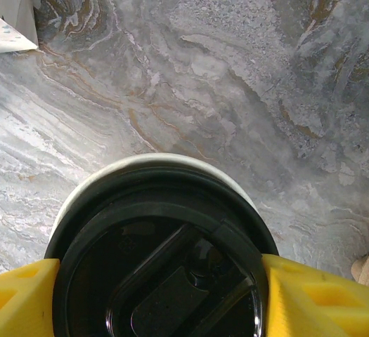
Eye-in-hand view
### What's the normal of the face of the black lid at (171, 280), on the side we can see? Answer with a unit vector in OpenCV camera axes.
[0.02, 0.01, -1.00]

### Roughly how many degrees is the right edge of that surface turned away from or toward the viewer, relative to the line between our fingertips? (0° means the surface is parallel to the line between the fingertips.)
toward by 5°

